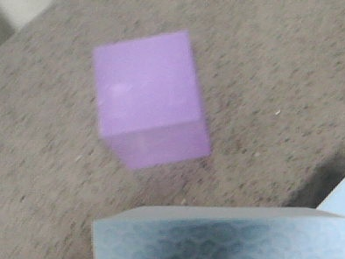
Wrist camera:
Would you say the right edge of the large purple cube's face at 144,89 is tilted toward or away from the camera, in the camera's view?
Toward
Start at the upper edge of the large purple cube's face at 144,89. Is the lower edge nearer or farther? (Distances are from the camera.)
Nearer
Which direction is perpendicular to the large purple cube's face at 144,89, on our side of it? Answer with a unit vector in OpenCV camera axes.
x=-0.17, y=-0.40, z=-0.90
